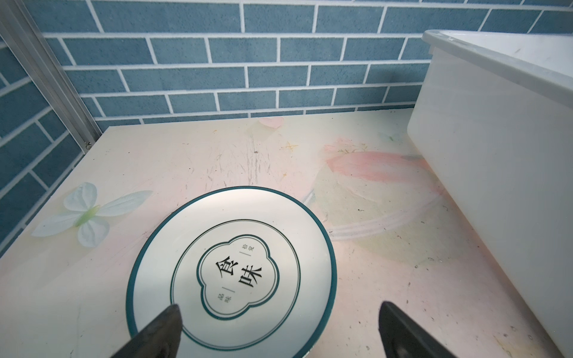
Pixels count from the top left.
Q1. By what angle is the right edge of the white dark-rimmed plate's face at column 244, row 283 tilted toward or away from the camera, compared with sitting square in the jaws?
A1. 0°

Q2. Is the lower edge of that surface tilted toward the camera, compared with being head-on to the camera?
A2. Yep

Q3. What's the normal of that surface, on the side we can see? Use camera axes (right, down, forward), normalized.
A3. x=0.02, y=-0.76, z=-0.65

